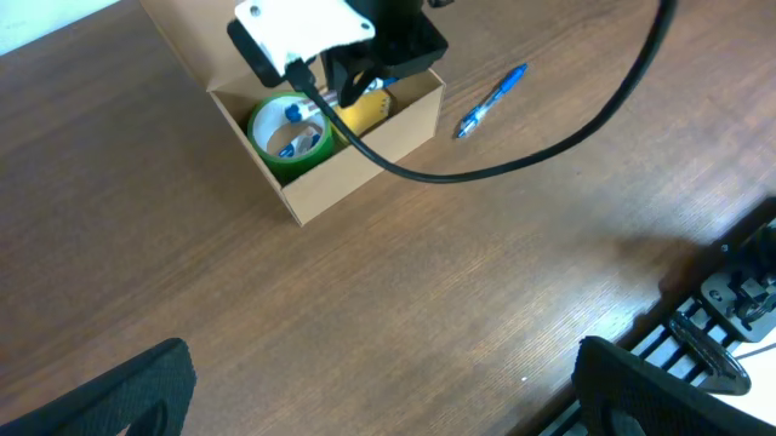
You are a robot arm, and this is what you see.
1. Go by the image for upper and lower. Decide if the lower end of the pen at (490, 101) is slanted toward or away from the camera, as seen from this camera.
Toward the camera.
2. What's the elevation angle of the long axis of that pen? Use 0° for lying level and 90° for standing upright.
1°.
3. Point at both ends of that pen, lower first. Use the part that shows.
(457, 135) and (527, 65)
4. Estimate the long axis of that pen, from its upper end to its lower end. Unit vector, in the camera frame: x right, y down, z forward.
[-0.68, 0.70, -0.22]
